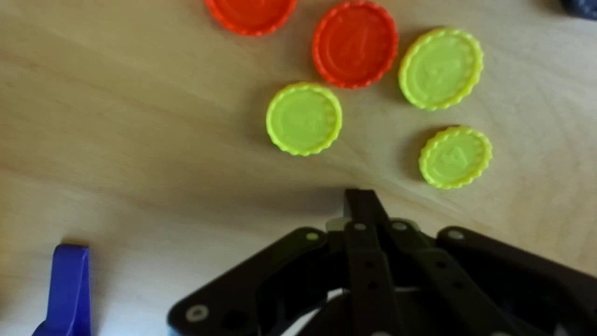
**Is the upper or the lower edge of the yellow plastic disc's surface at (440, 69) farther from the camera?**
Lower.

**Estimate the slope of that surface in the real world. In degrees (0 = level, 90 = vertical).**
2 degrees.

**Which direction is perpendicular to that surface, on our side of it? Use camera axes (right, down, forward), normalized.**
x=0.04, y=0.53, z=-0.85

